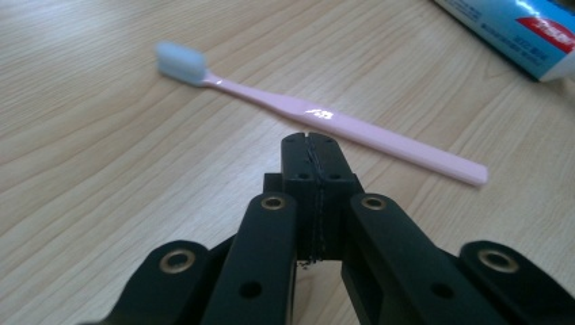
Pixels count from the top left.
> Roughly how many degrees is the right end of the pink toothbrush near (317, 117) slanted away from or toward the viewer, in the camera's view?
Away by 4°
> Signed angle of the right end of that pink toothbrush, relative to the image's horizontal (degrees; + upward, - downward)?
-20
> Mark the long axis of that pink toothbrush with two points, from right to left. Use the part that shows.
(488, 179) and (154, 58)
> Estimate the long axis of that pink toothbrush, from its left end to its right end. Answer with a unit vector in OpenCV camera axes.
(0.94, 0.34, 0.00)
